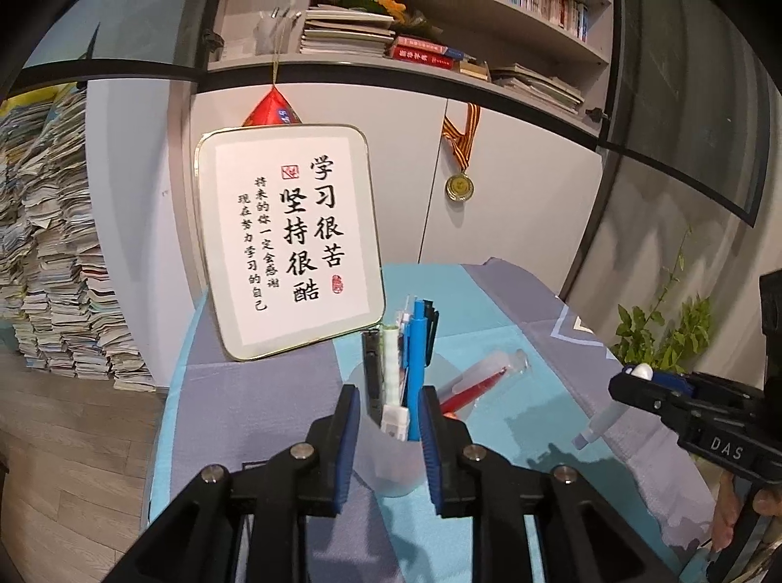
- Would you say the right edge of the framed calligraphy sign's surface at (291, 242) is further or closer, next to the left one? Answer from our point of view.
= Further.
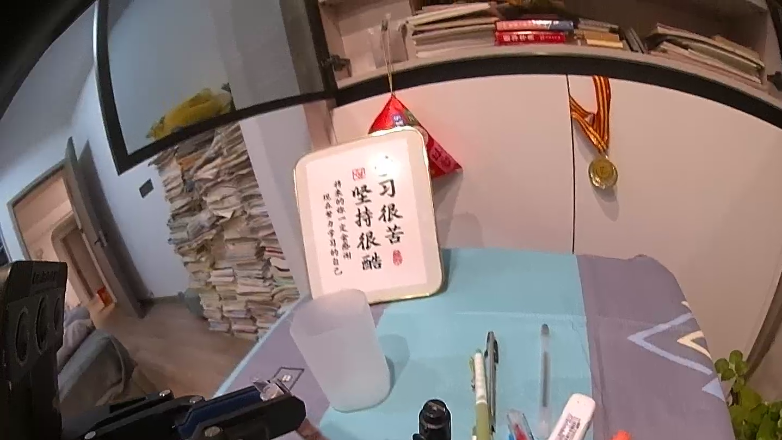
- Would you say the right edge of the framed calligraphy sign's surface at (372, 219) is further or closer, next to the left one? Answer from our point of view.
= Closer.
